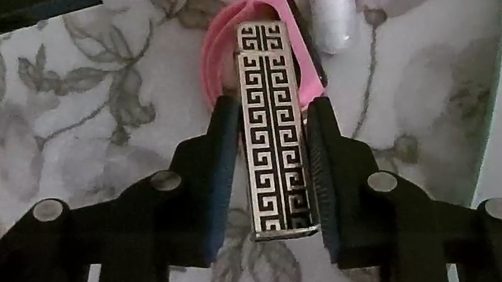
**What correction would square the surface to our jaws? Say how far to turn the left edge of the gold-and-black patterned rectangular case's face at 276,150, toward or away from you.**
turn it away from me by 3°

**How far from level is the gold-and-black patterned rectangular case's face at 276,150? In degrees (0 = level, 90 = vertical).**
24°

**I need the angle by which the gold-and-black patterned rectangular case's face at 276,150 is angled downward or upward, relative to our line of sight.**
upward by 16°

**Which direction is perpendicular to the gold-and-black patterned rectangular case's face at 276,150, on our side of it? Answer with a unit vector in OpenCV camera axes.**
(0.01, -0.30, -0.95)

